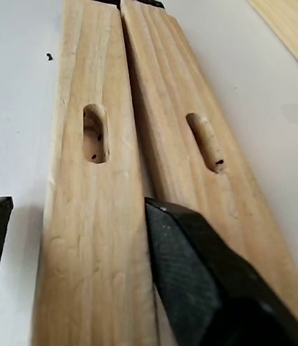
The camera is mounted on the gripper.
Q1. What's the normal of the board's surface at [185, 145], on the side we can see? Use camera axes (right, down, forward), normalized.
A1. [0.34, -0.49, -0.80]

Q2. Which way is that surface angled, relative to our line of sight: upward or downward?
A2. upward

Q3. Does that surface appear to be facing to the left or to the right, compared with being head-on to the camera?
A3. to the right

